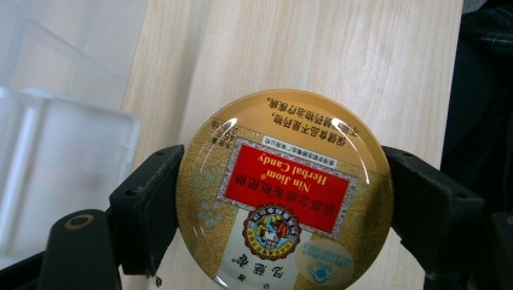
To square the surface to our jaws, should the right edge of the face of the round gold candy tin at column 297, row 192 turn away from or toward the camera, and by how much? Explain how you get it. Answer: Normal (right, down, forward): x=-0.02, y=-0.01, z=-1.00
Line between the fingertips: x=1.00, y=0.00, z=0.00
Result: Turn it away from the camera by 1°.
